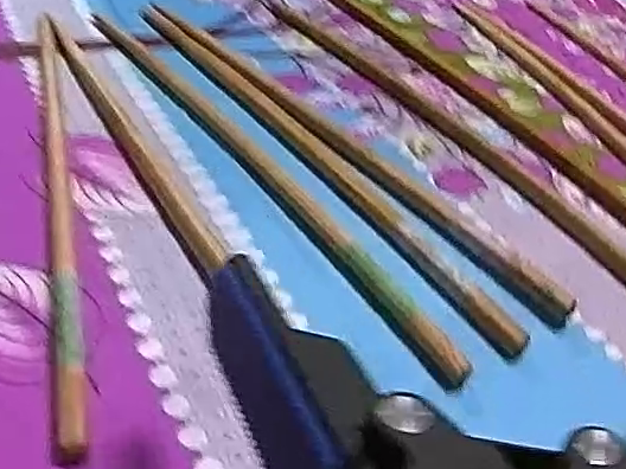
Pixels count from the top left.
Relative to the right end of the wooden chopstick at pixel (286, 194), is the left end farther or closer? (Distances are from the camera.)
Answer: farther
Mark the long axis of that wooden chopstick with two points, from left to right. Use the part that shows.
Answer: (94, 12) and (466, 380)
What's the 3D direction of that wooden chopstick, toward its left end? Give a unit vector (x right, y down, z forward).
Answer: x=-0.57, y=-0.57, z=0.59
